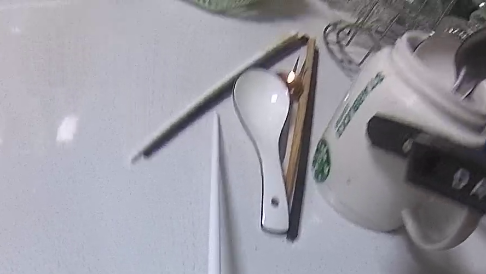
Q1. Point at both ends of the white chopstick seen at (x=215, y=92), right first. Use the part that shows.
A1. (x=302, y=30) and (x=132, y=163)

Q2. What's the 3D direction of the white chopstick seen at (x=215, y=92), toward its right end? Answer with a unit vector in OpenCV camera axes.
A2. (0.52, -0.53, 0.67)

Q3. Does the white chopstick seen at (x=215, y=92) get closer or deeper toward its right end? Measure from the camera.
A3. deeper

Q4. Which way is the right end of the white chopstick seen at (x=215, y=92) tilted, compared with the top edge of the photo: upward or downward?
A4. upward

